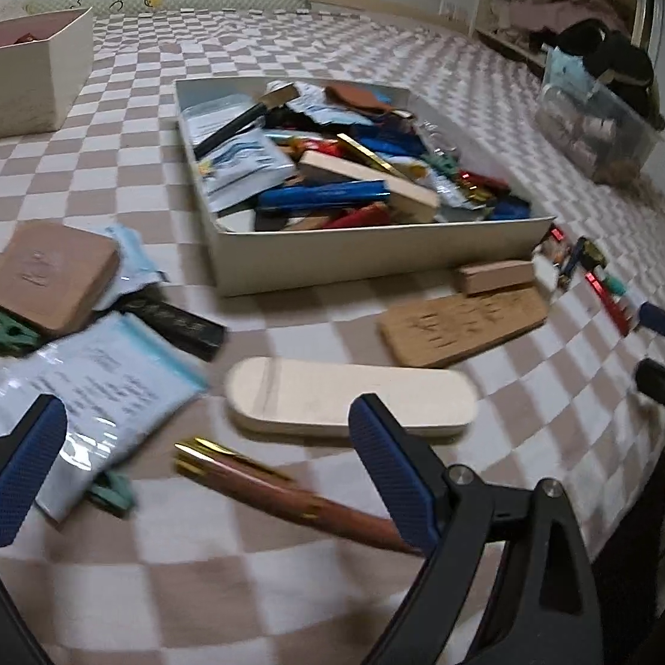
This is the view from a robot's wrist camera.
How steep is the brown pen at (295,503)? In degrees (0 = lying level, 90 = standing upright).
0°

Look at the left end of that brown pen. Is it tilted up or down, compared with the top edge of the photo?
up

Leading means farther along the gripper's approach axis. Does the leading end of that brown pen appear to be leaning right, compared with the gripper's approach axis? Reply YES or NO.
NO

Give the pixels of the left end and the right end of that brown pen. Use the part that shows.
(174,446) and (420,545)

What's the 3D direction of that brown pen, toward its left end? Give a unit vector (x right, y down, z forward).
x=-0.92, y=-0.38, z=-0.06

